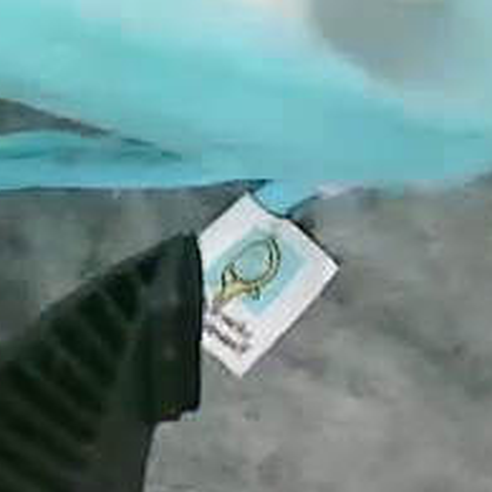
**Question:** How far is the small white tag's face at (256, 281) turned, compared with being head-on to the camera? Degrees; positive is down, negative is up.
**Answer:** 26

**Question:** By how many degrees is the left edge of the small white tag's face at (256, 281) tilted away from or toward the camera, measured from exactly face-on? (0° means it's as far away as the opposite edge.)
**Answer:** 1 degree away from the camera

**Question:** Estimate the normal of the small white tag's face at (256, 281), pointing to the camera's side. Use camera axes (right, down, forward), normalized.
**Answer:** x=-0.03, y=0.40, z=-0.91

